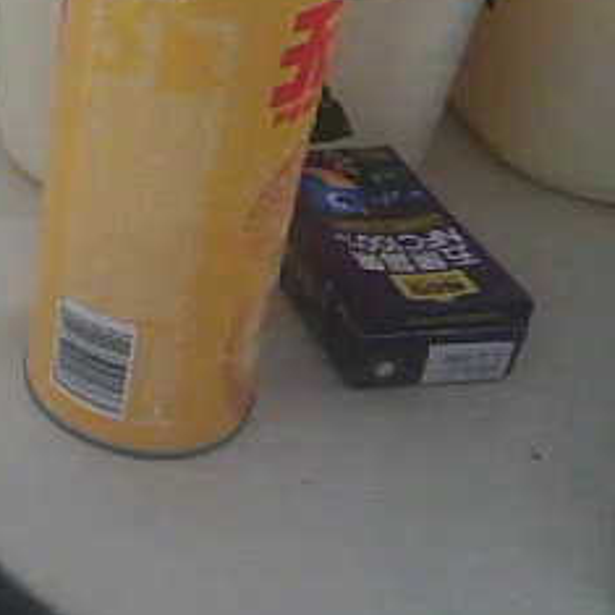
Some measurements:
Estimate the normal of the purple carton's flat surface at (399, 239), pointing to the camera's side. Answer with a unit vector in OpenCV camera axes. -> (0.19, -0.77, -0.60)
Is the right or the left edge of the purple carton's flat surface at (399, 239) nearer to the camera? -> Left
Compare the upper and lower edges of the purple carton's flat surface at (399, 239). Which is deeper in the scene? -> Upper
